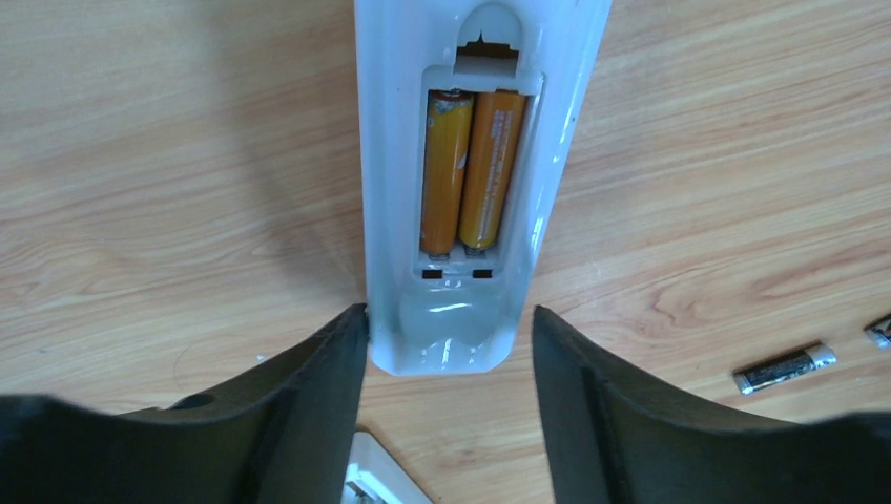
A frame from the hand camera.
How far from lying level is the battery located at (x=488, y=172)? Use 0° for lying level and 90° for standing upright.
1°
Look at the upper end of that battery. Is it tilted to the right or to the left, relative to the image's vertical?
to the right
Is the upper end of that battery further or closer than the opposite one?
closer
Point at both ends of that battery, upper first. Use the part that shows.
(x=503, y=90) and (x=474, y=249)
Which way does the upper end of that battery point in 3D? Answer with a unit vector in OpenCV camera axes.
x=0.10, y=-0.76, z=-0.64
